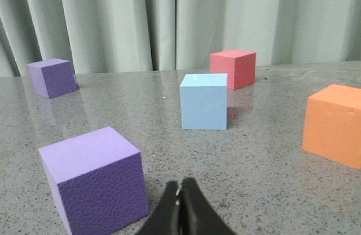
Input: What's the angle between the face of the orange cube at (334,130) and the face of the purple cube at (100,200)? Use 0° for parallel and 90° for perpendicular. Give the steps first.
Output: Normal (right, down, forward): x=-0.75, y=0.31, z=-0.58
Other normal: x=0.56, y=0.29, z=-0.77
Result: 83°
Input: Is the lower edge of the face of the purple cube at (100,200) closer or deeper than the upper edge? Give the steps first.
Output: Normal (right, down, forward): x=0.56, y=0.29, z=-0.77
Result: deeper
